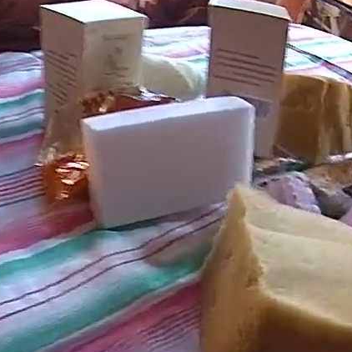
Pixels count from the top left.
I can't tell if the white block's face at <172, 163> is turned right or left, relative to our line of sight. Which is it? Right
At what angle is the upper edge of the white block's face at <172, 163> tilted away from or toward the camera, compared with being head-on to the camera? Toward the camera by 24°
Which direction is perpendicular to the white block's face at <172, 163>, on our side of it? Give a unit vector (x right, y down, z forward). [0.44, 0.38, -0.81]
